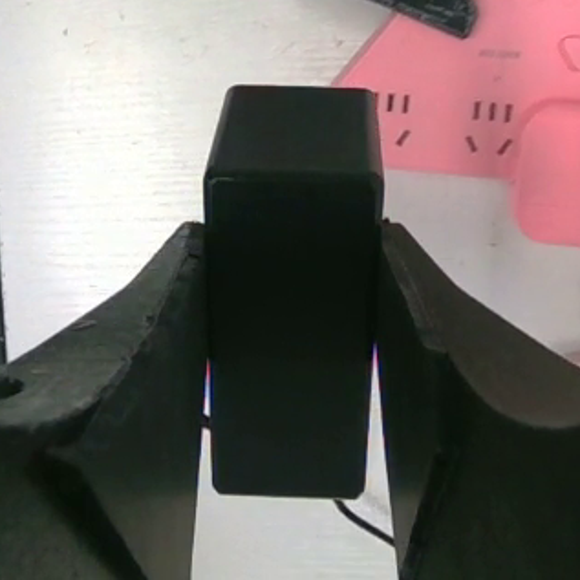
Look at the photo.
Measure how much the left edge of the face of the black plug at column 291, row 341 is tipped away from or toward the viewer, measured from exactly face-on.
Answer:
Away by 2°.
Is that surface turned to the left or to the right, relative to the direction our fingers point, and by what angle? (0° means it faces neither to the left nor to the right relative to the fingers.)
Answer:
Left by 1°.
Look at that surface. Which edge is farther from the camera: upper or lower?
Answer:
Lower.
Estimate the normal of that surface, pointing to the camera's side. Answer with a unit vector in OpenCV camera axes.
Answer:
x=-0.04, y=0.49, z=-0.87
